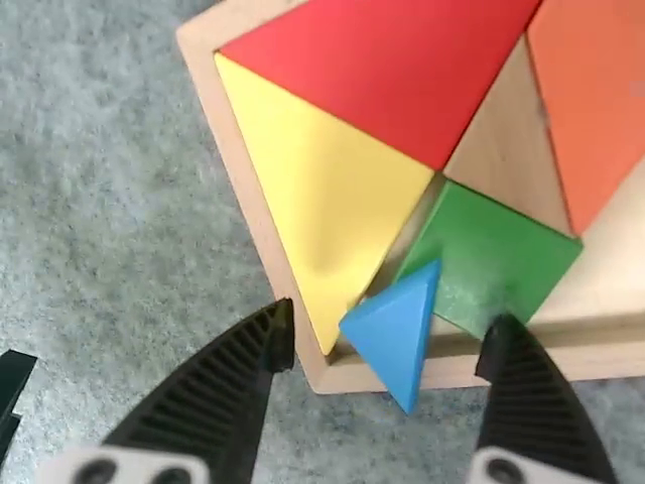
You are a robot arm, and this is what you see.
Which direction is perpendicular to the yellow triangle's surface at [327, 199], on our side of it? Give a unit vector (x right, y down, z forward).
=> x=-0.38, y=0.34, z=-0.86
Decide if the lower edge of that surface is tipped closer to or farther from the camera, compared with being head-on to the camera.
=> farther from the camera
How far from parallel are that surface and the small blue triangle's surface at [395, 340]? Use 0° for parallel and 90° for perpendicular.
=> 3°
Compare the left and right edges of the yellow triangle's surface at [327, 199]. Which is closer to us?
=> the right edge
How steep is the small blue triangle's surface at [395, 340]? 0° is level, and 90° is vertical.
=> 1°
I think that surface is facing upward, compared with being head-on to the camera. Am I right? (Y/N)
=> N
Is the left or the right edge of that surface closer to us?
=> the right edge
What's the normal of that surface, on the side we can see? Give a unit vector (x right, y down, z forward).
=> x=-0.42, y=0.29, z=-0.86
